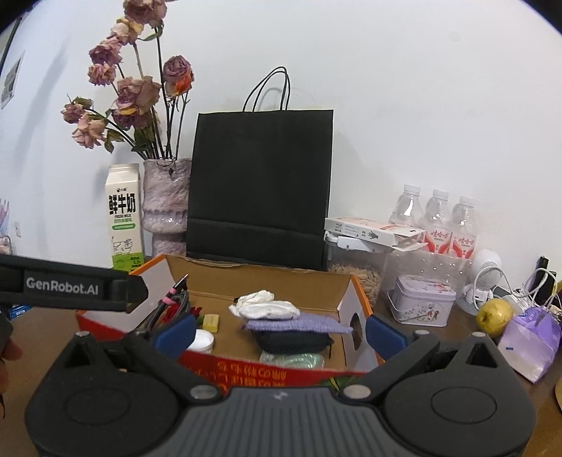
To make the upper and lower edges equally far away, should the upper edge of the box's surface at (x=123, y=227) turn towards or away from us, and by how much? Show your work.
Normal (right, down, forward): (0.41, 0.20, -0.89)
Result: Turn it 11° away from us

